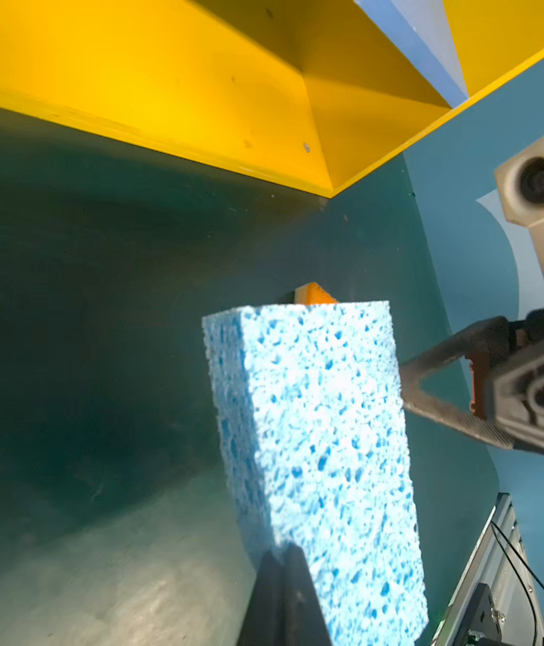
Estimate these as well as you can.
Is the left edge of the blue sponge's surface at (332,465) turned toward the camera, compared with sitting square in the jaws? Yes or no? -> Yes.
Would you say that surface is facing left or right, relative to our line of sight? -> Right.
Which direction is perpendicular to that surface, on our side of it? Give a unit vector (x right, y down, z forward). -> [0.59, -0.20, -0.79]
